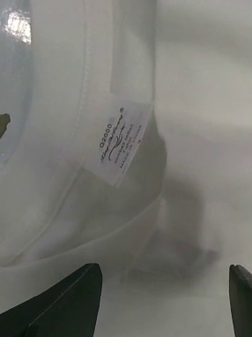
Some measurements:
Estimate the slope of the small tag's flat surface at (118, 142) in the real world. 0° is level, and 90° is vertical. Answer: 1 degree
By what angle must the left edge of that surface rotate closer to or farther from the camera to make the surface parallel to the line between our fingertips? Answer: Turn it farther from the camera by 14 degrees
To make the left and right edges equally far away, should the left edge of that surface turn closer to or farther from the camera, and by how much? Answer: Turn it farther from the camera by 4 degrees
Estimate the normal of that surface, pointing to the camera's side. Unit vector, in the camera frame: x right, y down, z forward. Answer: (0.10, 0.15, -0.98)
